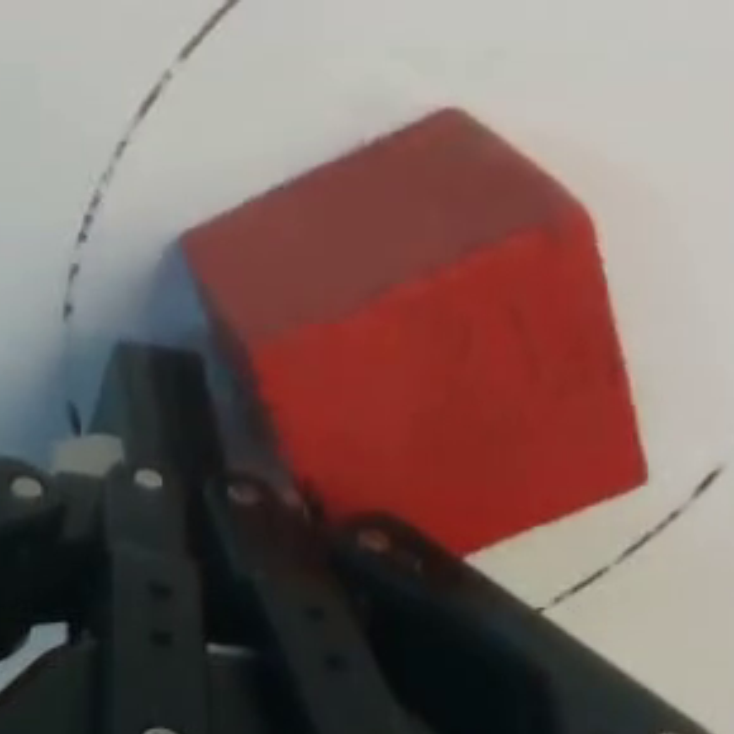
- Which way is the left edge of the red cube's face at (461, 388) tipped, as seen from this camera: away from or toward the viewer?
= Toward the viewer
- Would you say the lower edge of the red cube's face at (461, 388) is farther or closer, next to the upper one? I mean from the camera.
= Farther
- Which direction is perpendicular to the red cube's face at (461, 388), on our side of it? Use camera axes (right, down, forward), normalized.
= (0.29, 0.40, -0.87)
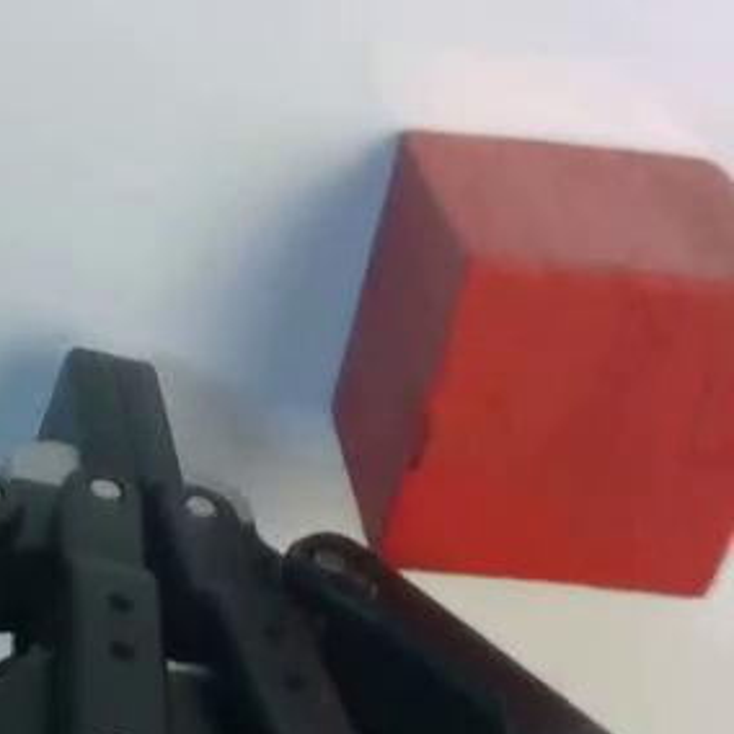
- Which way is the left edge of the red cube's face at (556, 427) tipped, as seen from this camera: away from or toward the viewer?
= Toward the viewer
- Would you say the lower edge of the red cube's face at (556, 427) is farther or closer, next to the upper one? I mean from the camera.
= Farther
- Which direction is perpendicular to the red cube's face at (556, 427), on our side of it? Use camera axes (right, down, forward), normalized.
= (0.13, 0.42, -0.90)
